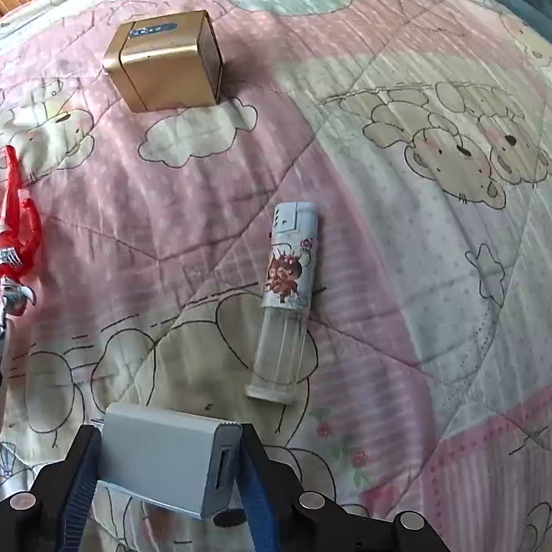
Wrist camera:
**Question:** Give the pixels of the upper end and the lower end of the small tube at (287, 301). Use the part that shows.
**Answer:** (298, 201) and (271, 401)

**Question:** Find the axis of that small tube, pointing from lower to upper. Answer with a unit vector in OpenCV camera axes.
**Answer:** x=0.13, y=-0.97, z=0.20

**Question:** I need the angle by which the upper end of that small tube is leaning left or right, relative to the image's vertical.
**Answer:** 8° right.

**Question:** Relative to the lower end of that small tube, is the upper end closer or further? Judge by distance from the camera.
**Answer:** Further.

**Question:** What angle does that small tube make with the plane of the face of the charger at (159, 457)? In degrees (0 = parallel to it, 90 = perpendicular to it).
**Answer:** 8°.

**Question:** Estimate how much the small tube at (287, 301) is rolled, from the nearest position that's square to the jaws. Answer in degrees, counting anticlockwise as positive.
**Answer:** -9

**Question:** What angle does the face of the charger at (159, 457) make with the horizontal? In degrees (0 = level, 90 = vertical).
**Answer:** 15°.

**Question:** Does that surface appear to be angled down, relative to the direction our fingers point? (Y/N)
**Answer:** N

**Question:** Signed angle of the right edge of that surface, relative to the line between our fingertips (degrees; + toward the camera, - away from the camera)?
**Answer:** 32

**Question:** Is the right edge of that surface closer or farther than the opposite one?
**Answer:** Closer.

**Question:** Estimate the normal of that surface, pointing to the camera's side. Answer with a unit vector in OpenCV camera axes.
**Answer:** x=-0.24, y=-0.36, z=-0.90

